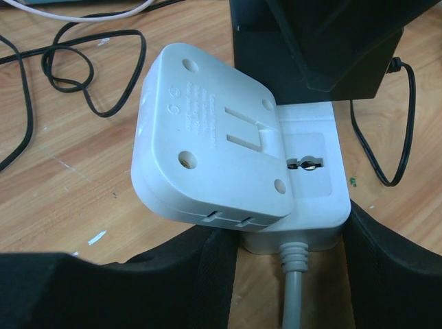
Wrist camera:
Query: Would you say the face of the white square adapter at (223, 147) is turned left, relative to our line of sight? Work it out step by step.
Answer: Normal (right, down, forward): (0.51, -0.49, -0.71)
Result: No
